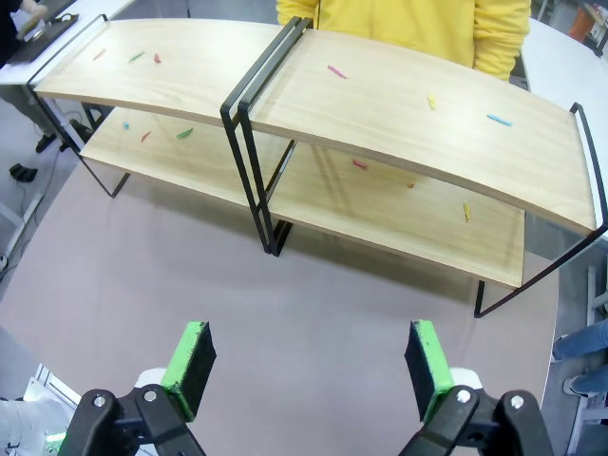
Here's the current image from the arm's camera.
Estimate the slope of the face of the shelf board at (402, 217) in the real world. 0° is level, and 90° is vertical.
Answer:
1°.
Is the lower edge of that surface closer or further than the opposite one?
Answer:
Closer.
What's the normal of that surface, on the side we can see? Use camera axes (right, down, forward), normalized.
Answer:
[-0.03, -0.47, -0.88]
